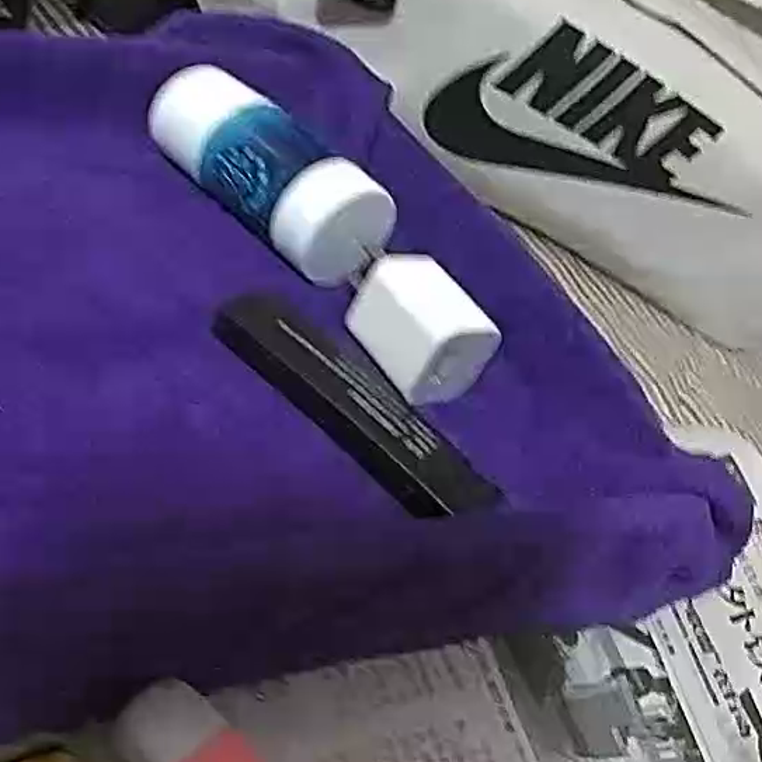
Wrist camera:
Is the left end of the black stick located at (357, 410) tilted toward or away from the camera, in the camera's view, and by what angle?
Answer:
away from the camera by 13 degrees
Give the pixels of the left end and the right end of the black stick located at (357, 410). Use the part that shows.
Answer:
(226, 303) and (480, 525)
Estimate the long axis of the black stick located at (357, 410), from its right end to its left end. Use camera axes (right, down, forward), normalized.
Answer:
x=-0.75, y=-0.62, z=0.22
